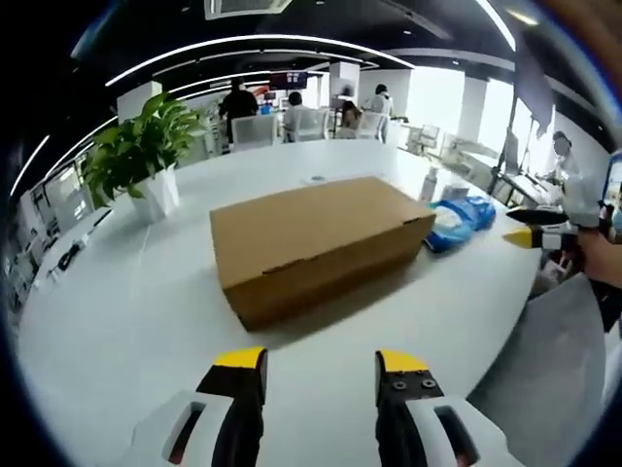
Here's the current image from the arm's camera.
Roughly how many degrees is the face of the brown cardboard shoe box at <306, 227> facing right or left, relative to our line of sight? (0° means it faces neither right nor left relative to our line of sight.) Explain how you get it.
Normal (right, down, forward): (-0.02, -0.80, -0.60)
Result: Left by 3°

